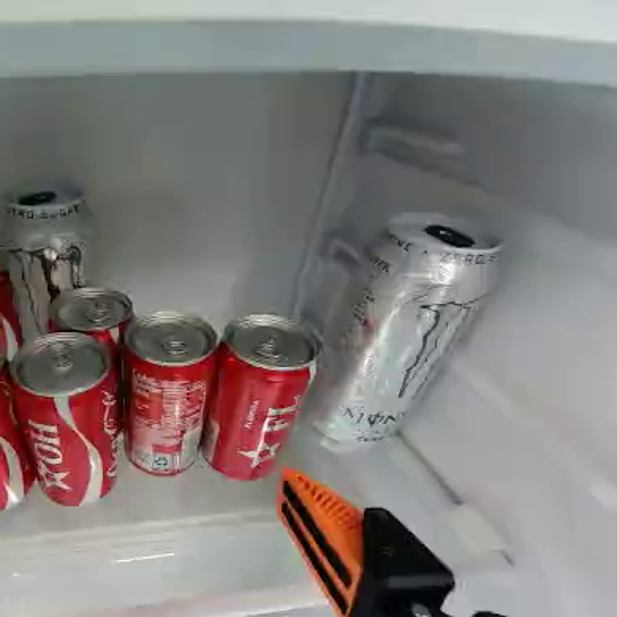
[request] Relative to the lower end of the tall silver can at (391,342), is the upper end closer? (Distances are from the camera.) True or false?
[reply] true
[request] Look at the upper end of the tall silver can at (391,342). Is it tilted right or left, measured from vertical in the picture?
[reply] right
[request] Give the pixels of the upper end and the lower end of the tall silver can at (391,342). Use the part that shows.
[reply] (450,215) and (341,448)
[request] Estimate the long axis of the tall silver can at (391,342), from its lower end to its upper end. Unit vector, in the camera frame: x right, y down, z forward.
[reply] [0.21, -0.89, -0.39]
